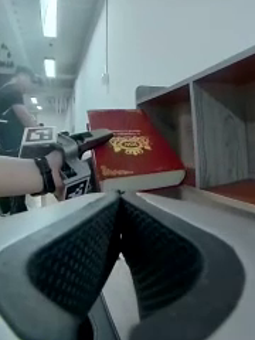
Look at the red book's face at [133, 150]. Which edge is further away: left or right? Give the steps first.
Normal (right, down, forward): (0.13, -0.73, -0.68)
Result: Right.
